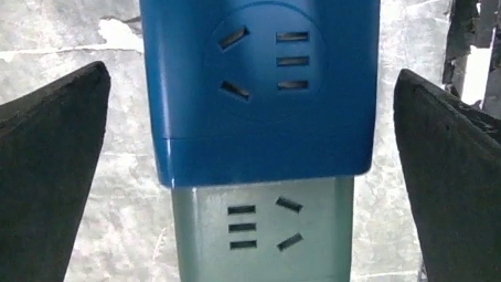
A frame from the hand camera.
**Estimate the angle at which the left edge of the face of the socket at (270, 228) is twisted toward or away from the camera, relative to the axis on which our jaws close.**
5 degrees toward the camera

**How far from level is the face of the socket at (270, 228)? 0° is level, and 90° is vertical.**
3 degrees

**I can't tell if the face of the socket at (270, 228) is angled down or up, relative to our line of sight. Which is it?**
down

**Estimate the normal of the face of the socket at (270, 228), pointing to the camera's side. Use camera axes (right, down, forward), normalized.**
(0.05, 0.57, -0.82)

